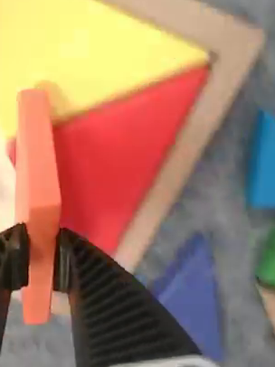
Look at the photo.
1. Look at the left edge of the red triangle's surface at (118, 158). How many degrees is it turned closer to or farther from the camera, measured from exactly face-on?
closer to the camera by 7°
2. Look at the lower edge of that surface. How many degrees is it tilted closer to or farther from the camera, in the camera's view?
farther from the camera by 24°
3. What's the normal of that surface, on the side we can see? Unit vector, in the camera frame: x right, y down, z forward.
[0.15, 0.46, -0.87]
